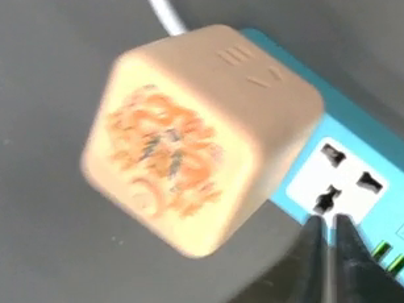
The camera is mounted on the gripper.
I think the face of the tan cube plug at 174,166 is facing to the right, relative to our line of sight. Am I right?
No.
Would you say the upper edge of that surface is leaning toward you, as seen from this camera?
Yes.
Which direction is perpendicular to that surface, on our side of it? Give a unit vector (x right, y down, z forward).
x=-0.52, y=0.33, z=-0.79
